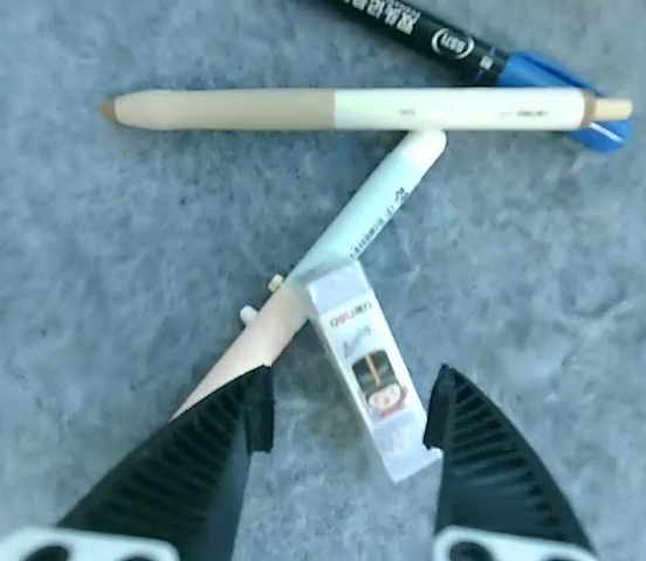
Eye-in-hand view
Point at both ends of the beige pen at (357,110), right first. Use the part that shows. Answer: (632,109) and (102,111)
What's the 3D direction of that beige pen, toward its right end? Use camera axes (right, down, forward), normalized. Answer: x=1.00, y=0.03, z=-0.09
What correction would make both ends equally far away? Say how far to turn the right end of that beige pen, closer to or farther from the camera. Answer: Turn it 2 deg farther from the camera
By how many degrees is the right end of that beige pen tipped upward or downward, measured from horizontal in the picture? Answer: 0 deg
